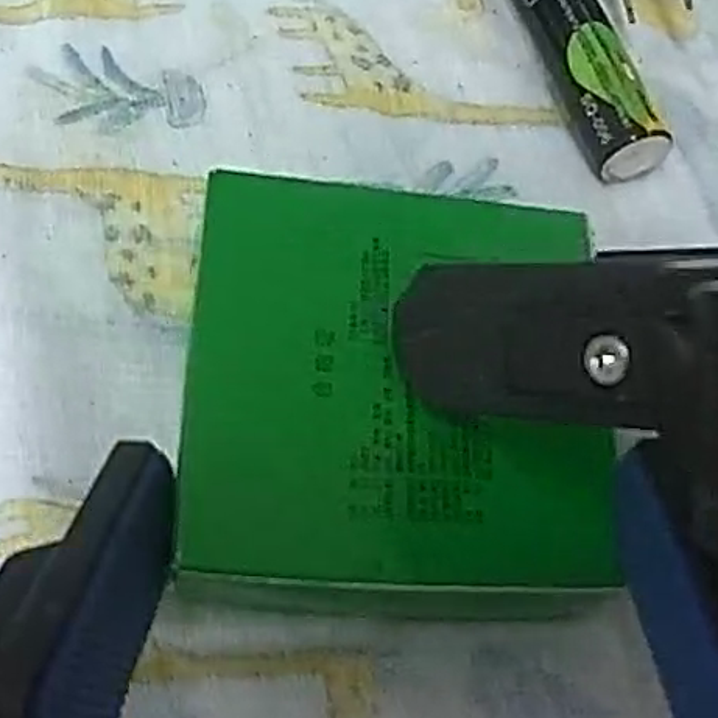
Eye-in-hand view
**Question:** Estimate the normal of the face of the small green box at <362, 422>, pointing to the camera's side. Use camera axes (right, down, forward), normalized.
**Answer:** x=0.13, y=-0.36, z=-0.92

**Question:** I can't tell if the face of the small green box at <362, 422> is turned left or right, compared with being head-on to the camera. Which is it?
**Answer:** Right.

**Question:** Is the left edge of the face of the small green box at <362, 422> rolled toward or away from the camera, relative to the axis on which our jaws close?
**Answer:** Toward.

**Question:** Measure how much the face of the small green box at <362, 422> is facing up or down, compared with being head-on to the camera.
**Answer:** 18° up.

